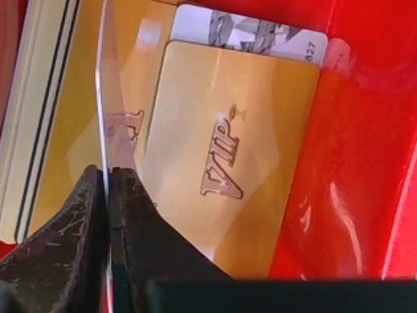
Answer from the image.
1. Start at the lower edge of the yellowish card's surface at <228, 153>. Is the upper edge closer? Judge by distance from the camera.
Yes.
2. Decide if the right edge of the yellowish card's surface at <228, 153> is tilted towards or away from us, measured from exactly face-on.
Away from us.
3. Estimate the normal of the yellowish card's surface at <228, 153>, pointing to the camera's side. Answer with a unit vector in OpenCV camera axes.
x=0.17, y=0.30, z=-0.94
